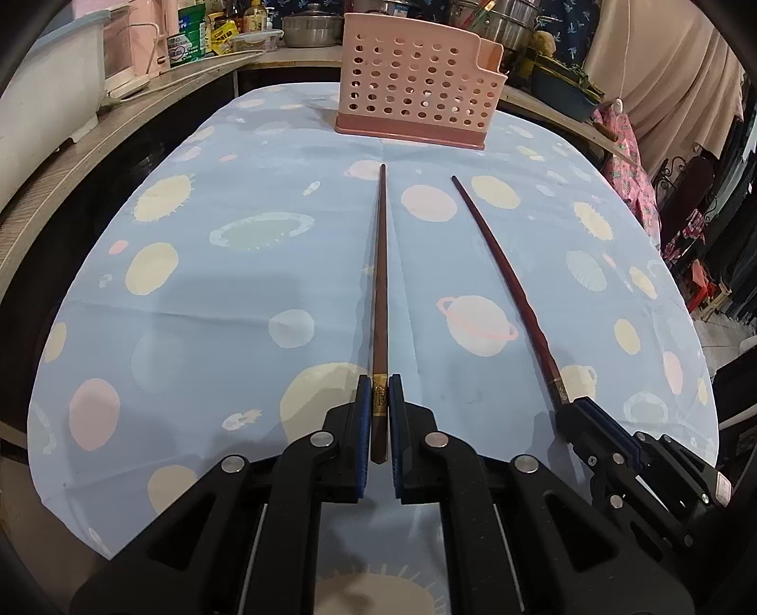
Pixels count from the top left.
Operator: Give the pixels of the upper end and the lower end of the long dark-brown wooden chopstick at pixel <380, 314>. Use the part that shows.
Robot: <383, 164> and <378, 463>
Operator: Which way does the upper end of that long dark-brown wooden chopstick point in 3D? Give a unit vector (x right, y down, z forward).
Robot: [0.02, -0.80, 0.60]
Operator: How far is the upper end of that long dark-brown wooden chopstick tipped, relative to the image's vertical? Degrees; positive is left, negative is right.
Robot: -1
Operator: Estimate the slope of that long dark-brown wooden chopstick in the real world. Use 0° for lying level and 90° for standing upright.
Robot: 4°
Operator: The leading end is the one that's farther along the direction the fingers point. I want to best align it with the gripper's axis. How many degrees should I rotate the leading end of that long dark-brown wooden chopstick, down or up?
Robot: turn it down by 37°
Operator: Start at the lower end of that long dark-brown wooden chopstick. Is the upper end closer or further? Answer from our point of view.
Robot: further
